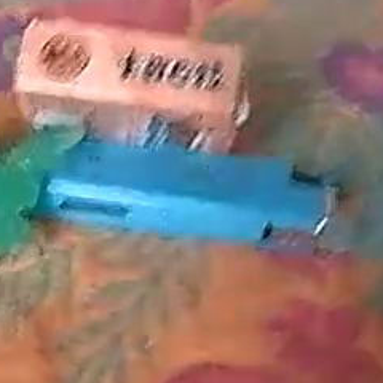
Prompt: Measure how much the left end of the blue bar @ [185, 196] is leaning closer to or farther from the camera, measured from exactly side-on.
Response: 0°

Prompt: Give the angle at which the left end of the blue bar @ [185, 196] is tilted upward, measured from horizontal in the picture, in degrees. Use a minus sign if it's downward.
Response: 9

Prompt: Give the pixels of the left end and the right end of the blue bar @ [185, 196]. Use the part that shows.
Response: [38, 174] and [332, 219]

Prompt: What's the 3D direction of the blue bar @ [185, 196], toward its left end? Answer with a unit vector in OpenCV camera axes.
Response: [-0.99, -0.15, 0.00]

